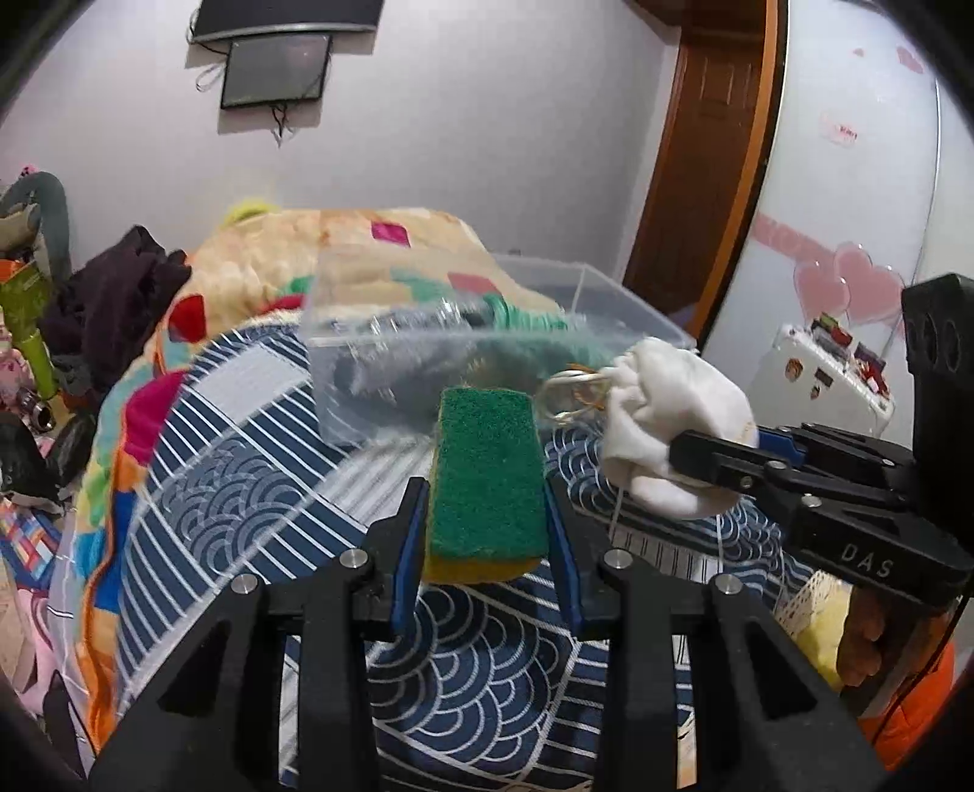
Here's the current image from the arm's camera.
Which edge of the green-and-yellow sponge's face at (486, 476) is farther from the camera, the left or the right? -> Right
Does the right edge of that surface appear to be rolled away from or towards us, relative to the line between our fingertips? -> Away
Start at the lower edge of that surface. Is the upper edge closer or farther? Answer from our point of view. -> Farther
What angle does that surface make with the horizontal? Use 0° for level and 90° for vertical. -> 12°
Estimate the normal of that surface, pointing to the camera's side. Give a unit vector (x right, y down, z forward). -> [0.15, -0.67, -0.73]
